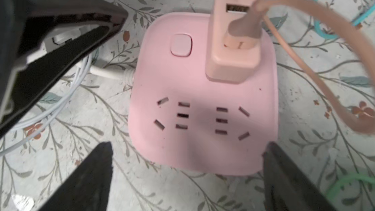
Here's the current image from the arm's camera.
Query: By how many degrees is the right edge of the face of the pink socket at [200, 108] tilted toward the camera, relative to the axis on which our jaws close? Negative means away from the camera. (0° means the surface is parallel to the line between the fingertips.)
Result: 1
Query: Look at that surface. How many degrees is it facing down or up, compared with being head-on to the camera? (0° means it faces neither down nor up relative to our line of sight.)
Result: Up by 4°.
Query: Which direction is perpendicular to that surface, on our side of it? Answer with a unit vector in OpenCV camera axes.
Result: x=-0.02, y=-0.08, z=-1.00
